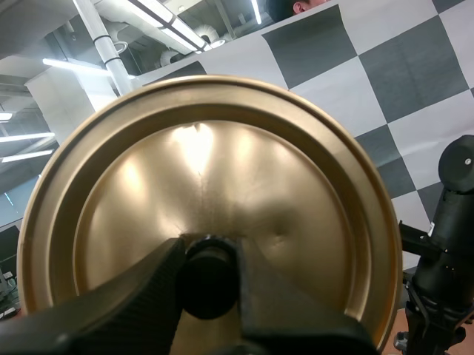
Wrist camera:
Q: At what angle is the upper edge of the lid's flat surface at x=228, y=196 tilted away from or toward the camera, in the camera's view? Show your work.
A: Normal (right, down, forward): (-0.03, 0.01, -1.00)
Result: 4° toward
